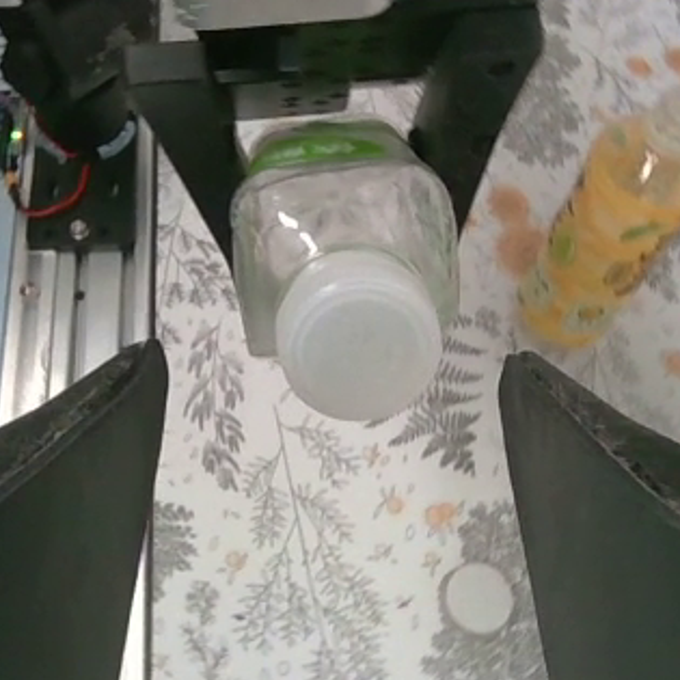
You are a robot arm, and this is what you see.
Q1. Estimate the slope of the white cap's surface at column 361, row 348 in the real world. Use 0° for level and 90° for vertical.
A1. 55 degrees

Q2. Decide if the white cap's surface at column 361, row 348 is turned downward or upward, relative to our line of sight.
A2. down

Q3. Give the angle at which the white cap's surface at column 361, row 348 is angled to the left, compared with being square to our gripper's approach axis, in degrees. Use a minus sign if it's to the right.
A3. -2

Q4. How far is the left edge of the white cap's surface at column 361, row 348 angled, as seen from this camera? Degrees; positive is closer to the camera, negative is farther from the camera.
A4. 3

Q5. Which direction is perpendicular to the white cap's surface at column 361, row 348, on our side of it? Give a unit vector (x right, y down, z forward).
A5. [0.03, 0.50, -0.87]

